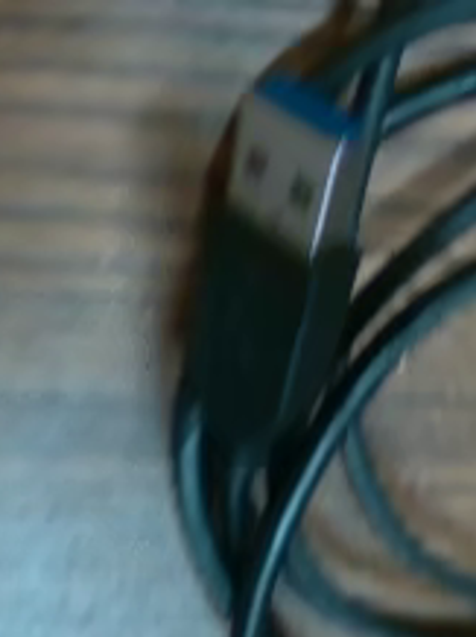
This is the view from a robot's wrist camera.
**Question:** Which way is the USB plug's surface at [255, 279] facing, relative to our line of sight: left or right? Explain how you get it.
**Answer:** Normal (right, down, forward): x=-0.79, y=0.28, z=-0.54
Result: left

